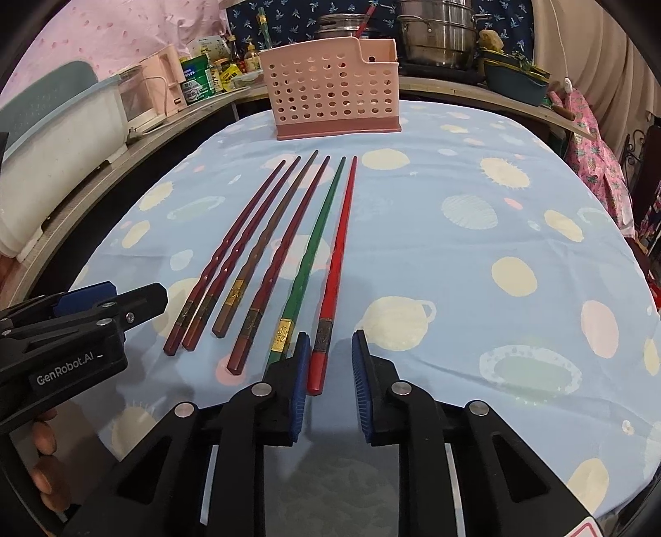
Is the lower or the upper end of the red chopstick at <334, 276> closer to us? Lower.
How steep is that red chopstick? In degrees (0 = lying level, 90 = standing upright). 0 degrees.
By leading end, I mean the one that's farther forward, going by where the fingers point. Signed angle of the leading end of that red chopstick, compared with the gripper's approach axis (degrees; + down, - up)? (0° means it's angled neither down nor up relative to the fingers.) -36
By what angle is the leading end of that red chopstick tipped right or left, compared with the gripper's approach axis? 10 degrees right.
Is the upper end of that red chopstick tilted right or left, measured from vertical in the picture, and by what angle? 10 degrees right.
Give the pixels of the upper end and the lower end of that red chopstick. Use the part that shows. <355, 156> and <312, 396>
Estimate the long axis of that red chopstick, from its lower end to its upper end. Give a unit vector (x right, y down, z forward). (0.15, -0.75, 0.64)
